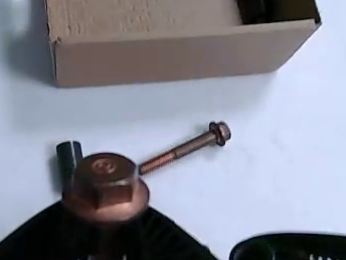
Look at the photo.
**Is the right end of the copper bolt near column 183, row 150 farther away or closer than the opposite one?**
Farther away.

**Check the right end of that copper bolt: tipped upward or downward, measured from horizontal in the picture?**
Upward.

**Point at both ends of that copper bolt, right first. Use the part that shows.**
column 229, row 128 and column 138, row 171

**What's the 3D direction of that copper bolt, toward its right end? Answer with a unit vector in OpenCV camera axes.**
(0.86, -0.39, 0.32)

